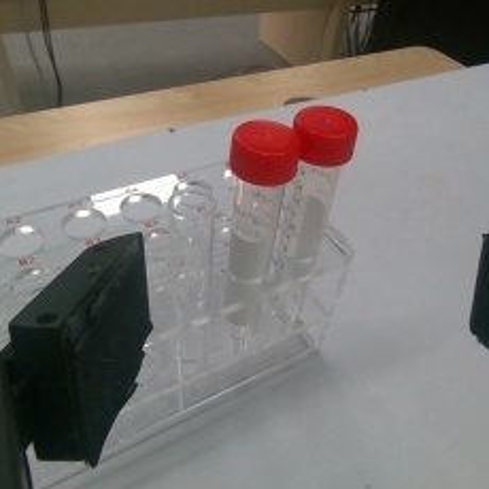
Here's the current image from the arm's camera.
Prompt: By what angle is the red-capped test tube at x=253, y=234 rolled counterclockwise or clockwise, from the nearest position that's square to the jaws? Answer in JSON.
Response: {"direction": "clockwise", "degrees": 7}

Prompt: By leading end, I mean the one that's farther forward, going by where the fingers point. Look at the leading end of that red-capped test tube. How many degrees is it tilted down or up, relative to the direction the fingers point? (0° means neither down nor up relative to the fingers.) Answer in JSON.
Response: {"direction": "down", "degrees": 62}

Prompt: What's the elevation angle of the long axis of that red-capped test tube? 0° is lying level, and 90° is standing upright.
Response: 89 degrees

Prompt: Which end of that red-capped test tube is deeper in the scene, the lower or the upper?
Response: The lower end

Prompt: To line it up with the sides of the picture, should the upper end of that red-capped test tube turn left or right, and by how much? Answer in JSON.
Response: {"turn": "left", "degrees": 8}

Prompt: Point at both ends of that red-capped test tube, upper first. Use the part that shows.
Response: x=268, y=121 and x=238, y=345

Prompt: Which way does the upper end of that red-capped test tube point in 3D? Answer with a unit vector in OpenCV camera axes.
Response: x=0.08, y=-0.71, z=-0.70

